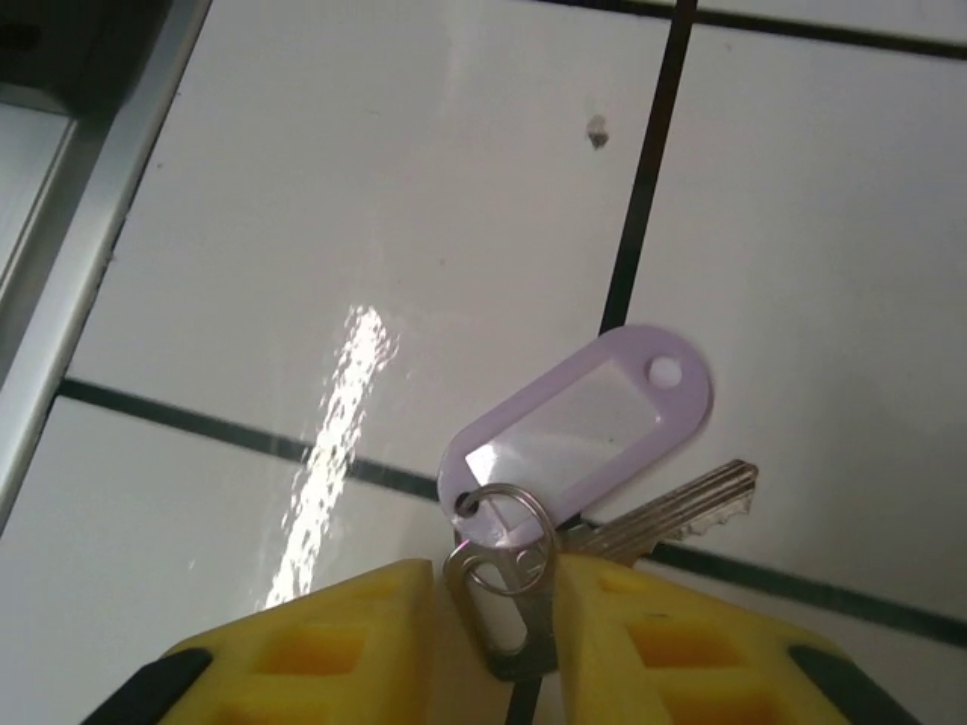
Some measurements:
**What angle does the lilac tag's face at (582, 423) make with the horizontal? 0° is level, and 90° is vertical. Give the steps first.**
Normal (right, down, forward): [-0.11, -0.24, -0.96]
Up: [-0.11, -0.21, -0.97]
Result: 2 deg

